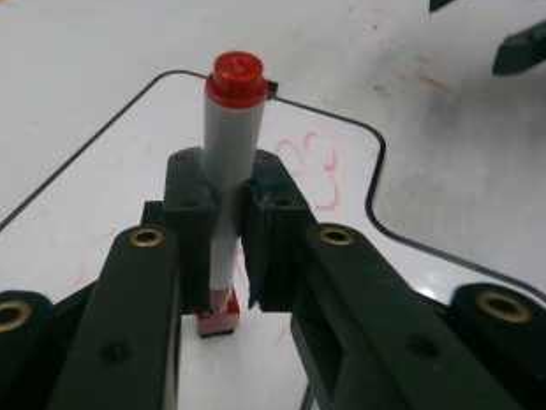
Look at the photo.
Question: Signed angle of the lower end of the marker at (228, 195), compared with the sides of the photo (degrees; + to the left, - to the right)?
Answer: 4

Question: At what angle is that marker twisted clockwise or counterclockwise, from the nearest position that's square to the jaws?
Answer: 0 degrees

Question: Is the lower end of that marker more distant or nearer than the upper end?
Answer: more distant

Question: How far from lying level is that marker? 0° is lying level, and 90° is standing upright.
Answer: 82 degrees

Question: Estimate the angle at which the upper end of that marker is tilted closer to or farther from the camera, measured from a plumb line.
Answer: farther by 7 degrees

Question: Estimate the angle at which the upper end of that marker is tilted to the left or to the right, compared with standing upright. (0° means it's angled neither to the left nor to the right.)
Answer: left by 3 degrees

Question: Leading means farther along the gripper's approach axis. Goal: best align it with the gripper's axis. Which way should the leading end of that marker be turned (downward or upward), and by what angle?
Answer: turn it up by 65 degrees

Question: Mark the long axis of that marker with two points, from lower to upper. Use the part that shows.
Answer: (219, 336) and (237, 51)

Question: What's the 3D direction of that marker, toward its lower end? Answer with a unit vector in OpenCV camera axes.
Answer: (-0.12, 0.74, 0.66)

